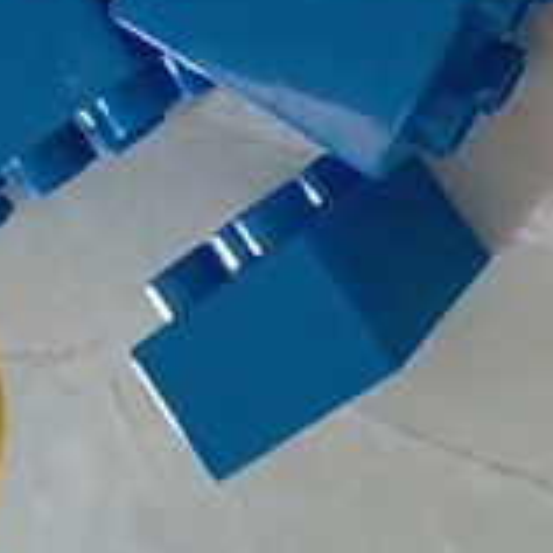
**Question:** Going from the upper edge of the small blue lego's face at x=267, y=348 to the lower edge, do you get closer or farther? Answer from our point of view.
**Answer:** farther

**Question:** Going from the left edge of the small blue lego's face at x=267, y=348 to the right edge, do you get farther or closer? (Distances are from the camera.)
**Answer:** closer

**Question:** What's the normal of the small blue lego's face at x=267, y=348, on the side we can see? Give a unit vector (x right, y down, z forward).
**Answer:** (-0.45, 0.39, -0.81)

